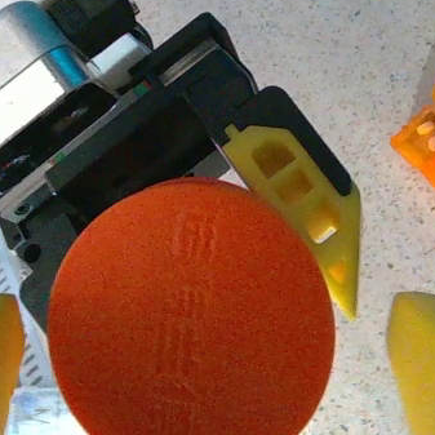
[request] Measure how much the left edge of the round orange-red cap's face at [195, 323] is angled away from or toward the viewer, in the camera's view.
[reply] away by 3 degrees
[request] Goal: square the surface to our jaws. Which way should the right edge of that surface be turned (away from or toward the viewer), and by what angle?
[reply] turn it away from the viewer by 2 degrees
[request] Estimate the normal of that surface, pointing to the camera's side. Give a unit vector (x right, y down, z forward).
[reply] x=-0.01, y=0.00, z=-1.00
